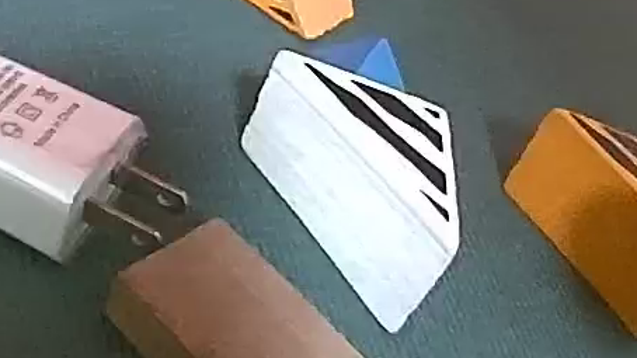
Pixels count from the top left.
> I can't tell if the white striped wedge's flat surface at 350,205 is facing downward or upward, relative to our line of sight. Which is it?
down
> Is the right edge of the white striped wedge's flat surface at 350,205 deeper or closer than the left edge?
closer
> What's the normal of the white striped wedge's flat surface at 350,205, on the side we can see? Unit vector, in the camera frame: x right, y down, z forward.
[-0.69, 0.26, -0.68]
